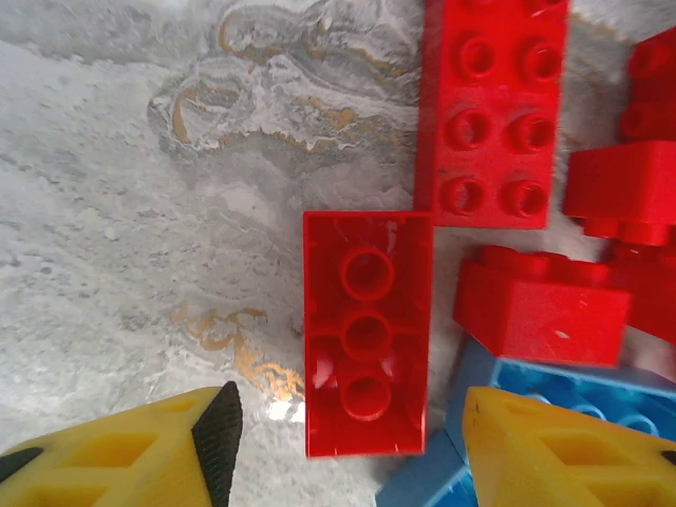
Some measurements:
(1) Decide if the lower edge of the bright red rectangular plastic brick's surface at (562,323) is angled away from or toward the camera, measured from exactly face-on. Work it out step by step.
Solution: Normal (right, down, forward): x=0.08, y=0.14, z=-0.99
Result: away from the camera
